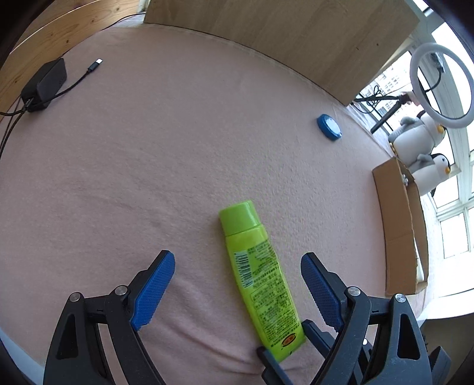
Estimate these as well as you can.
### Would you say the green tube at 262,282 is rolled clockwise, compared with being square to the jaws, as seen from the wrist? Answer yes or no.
No.

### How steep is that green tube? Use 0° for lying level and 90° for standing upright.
4°.

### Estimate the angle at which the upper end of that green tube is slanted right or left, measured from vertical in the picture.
19° left.

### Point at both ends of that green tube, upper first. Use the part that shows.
234,204 and 289,359

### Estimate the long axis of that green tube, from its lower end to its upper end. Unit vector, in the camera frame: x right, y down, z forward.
(-0.32, -0.93, 0.18)

